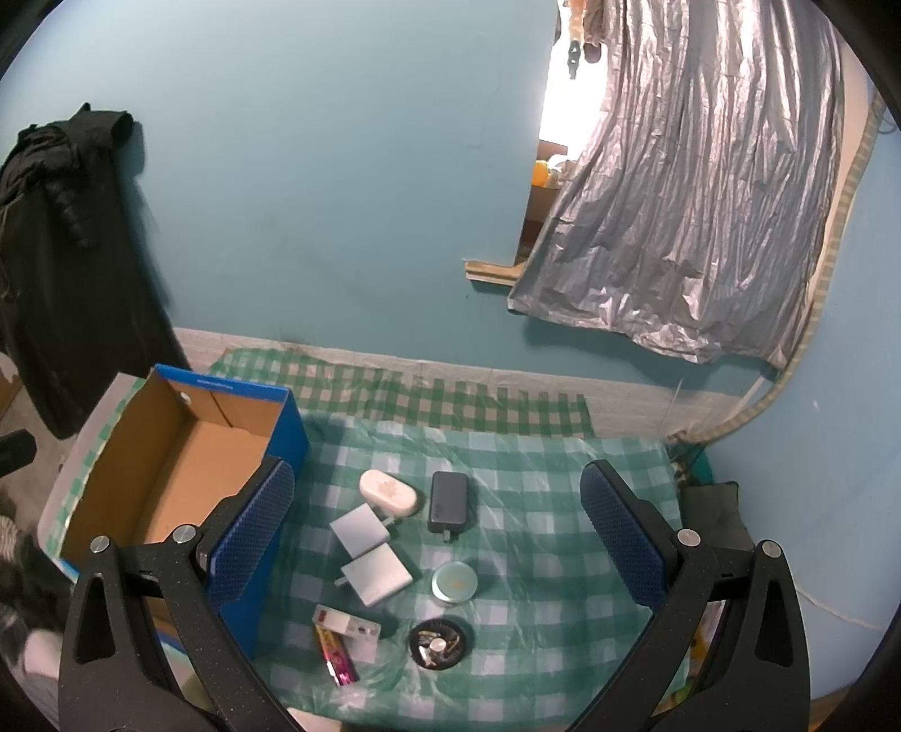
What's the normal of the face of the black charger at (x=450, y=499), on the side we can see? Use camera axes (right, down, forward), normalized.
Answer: x=0.13, y=-0.70, z=-0.70
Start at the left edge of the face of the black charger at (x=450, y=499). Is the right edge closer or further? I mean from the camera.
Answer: further
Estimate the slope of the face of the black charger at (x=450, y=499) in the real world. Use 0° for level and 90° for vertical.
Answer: 2 degrees
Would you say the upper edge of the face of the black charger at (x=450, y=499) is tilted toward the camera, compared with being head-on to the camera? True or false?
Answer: false
